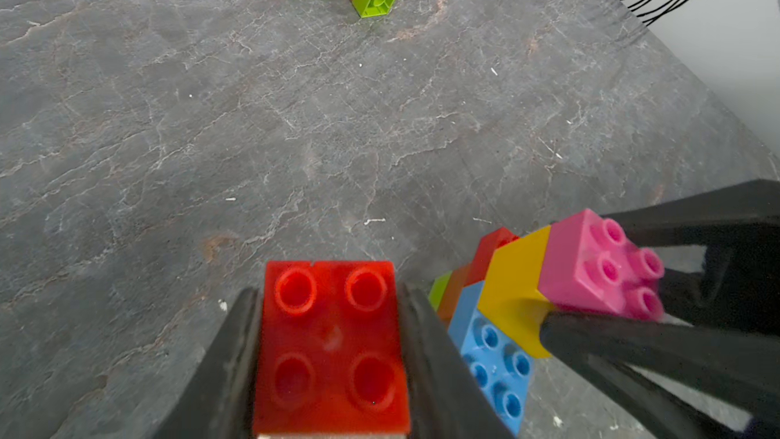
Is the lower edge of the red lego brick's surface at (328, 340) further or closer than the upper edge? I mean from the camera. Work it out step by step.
Normal (right, down, forward): (0.15, -0.42, -0.89)
Result: Closer
